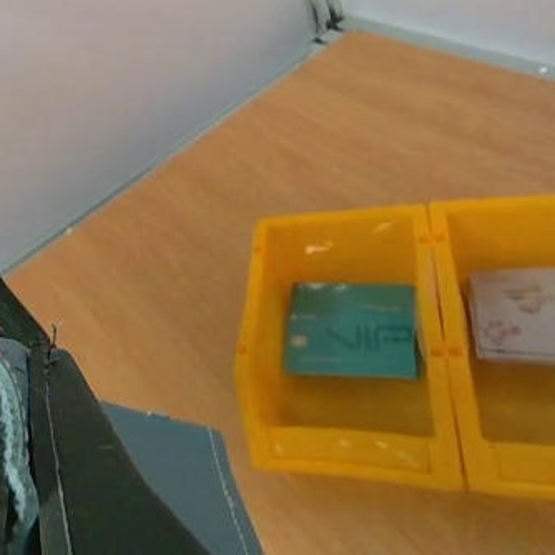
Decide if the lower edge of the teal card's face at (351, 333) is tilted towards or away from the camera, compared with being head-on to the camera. Towards.
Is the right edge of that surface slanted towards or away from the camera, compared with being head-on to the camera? Towards.
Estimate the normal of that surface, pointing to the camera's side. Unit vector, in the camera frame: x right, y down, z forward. x=-0.21, y=-0.62, z=-0.76
